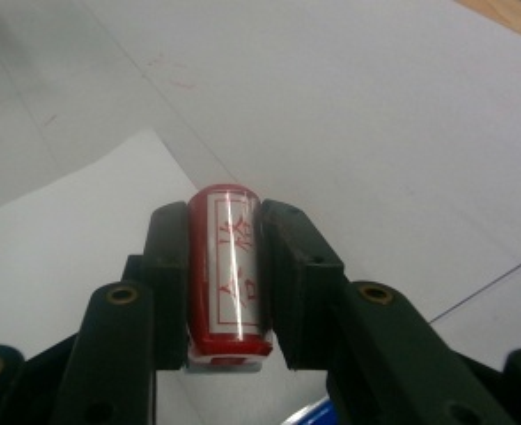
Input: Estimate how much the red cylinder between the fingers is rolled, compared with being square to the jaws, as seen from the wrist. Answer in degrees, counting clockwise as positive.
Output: -1
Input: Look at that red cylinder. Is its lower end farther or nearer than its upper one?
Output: Nearer.
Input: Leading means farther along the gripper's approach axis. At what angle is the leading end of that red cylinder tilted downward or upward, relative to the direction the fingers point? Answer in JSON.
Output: {"direction": "up", "degrees": 46}
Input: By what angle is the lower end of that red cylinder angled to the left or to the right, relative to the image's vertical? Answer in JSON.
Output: {"direction": "right", "degrees": 3}
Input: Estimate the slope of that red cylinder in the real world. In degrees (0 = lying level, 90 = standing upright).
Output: 8 degrees.
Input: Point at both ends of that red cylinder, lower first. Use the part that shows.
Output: (231, 365) and (222, 185)
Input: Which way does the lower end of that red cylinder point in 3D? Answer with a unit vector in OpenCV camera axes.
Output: (0.09, 0.90, -0.43)
